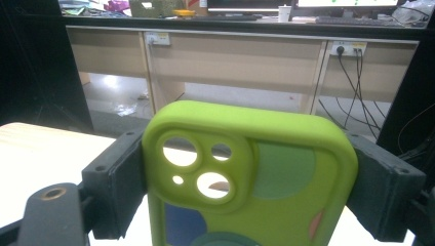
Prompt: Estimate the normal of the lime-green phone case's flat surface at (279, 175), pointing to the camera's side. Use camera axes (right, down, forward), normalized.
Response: (-0.11, 0.32, -0.94)

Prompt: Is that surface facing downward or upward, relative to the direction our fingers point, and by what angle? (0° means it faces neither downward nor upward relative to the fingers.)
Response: 1° down

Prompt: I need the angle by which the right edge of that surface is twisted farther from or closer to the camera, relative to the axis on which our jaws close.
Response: 7° closer

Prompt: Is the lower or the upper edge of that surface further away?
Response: Lower

